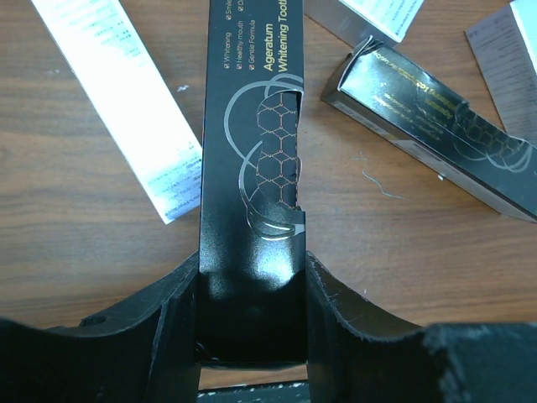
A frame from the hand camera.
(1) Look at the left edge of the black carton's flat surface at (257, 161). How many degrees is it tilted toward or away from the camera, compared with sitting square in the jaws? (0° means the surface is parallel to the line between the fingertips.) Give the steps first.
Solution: Normal (right, down, forward): [0.06, -0.18, -0.98]
Line between the fingertips: [1.00, 0.00, 0.00]
Result: 4° toward
